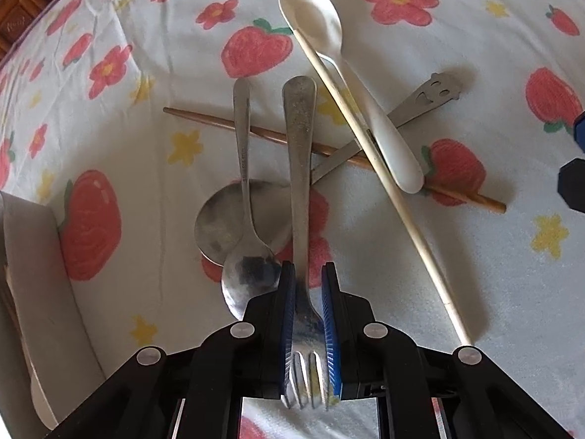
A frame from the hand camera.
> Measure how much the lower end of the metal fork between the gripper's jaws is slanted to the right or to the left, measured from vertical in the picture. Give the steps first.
Ends: lower (310, 407); upper (295, 76)
Result: right by 3°
